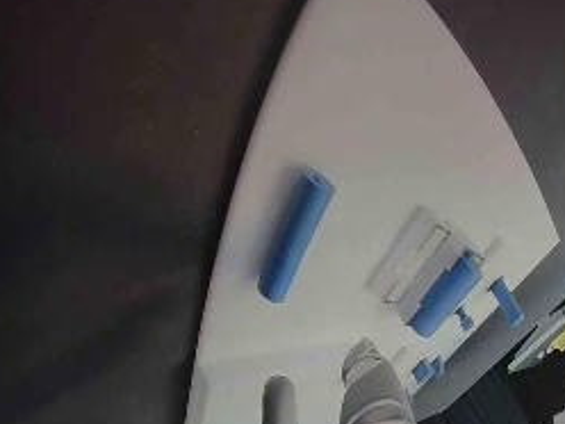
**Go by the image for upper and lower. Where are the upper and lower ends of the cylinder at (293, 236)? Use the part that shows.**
(321, 173) and (268, 300)

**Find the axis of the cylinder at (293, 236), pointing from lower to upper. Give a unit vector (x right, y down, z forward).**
(0.39, -0.84, -0.38)

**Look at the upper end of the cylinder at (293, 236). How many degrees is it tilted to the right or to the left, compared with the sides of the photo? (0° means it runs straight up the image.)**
23 degrees to the right

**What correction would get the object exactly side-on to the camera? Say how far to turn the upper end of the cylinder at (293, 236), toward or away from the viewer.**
Turn it 25 degrees away from the viewer

